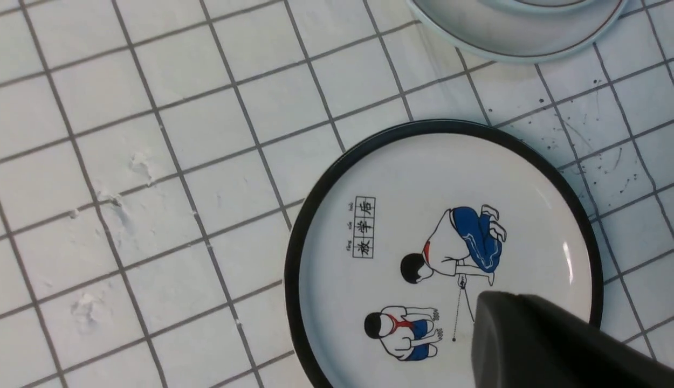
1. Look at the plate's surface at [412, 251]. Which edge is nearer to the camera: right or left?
Left.
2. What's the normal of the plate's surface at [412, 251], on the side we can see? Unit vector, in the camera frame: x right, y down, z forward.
[0.17, -0.07, -0.98]
